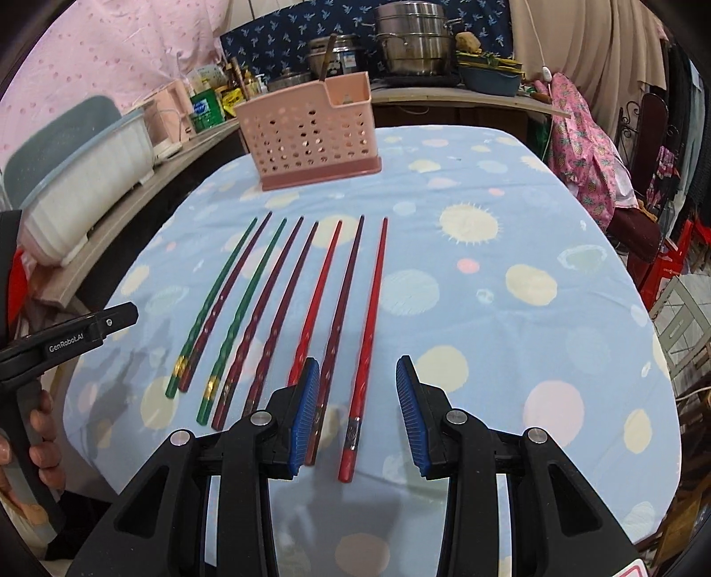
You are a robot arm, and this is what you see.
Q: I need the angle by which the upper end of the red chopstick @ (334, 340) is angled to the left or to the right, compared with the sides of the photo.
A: 12 degrees to the right
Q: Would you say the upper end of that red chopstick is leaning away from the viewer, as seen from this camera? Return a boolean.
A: true
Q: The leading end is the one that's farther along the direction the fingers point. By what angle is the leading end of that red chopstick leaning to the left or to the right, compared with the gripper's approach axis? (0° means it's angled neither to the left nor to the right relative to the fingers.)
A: 10 degrees to the right
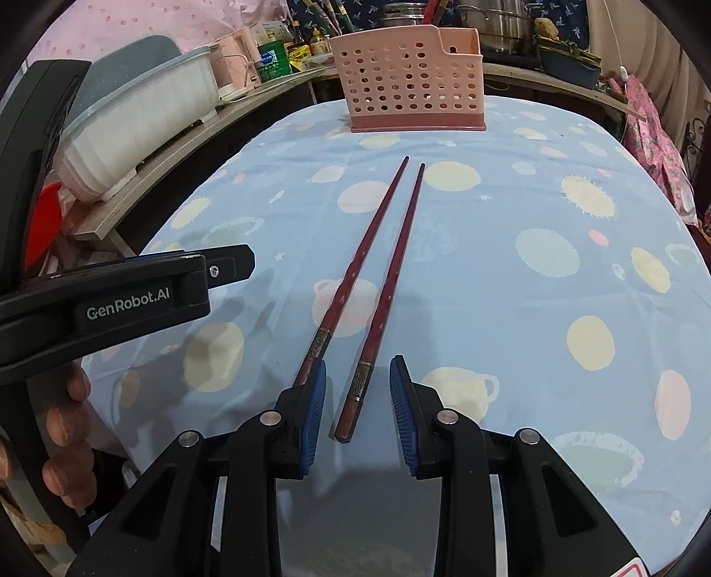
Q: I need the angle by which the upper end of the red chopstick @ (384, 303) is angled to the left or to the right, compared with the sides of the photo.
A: 16 degrees to the right
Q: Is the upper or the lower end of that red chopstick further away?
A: the upper end
